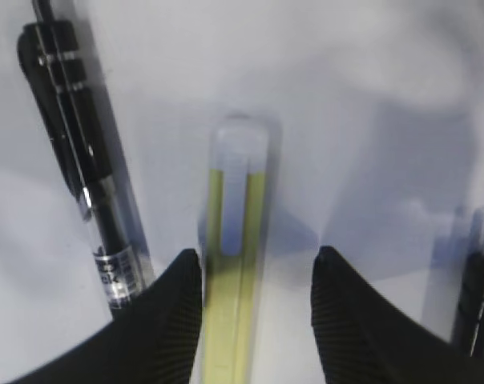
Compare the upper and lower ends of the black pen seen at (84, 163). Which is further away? The lower end.
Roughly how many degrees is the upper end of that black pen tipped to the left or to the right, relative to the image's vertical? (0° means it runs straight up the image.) To the left by 18 deg.
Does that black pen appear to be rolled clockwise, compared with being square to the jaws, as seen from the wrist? No.
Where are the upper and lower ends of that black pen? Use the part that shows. (32, 0) and (129, 308)
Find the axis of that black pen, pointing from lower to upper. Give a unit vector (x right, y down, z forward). x=-0.16, y=-0.92, z=-0.37
